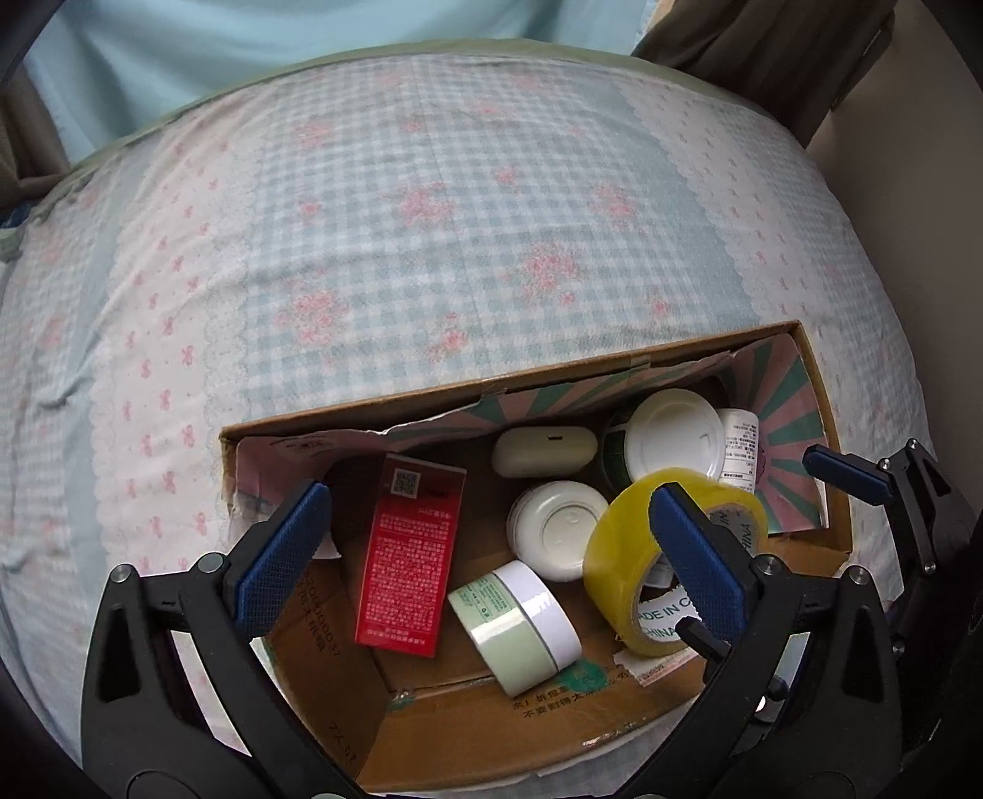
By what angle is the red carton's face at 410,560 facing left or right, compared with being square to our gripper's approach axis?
9 degrees right
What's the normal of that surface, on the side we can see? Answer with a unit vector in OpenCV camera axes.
x=0.14, y=-0.24, z=-0.96
